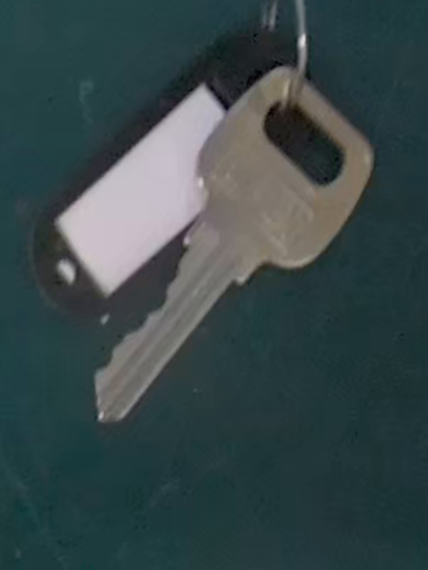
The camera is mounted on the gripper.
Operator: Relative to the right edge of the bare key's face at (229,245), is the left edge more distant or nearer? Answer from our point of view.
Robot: Nearer.
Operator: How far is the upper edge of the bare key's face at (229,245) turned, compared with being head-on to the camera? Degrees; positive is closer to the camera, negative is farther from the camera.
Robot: -4
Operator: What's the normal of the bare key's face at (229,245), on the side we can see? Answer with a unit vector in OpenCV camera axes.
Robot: (0.20, -0.04, -0.98)
